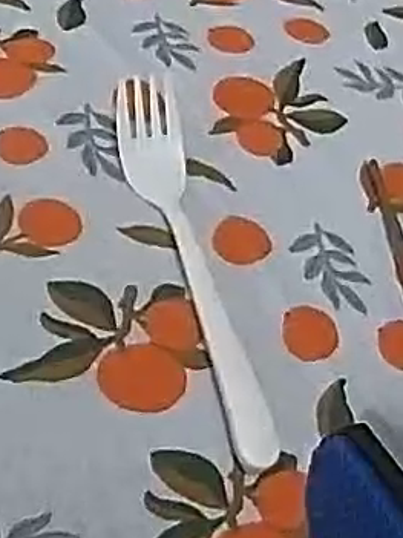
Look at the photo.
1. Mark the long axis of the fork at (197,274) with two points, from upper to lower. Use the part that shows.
(122,79) and (264,471)
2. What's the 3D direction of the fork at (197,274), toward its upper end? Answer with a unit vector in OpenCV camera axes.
x=-0.29, y=-0.77, z=0.57
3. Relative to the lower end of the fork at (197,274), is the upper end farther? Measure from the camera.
Yep.
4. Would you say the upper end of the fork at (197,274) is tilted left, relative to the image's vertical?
Yep.
